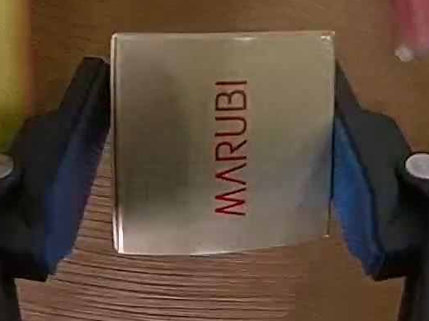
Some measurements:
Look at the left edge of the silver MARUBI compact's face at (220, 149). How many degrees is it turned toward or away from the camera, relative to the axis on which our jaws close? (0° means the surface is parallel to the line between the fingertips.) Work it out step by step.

Normal (right, down, forward): x=0.05, y=0.23, z=-0.97
Line between the fingertips: x=1.00, y=0.00, z=0.02
Result: 2° toward

